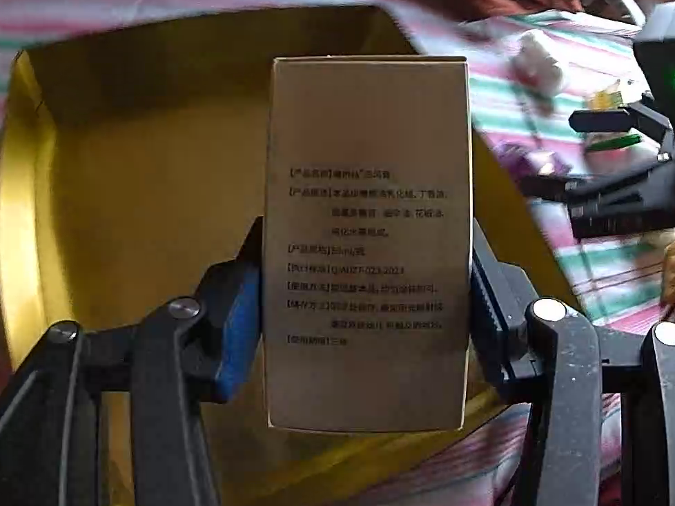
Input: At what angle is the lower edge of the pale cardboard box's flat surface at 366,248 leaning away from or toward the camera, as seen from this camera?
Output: 4° away
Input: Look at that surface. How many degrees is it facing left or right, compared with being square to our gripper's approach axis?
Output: 2° left
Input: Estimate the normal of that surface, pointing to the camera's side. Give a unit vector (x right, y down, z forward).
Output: [-0.08, 0.08, -0.99]
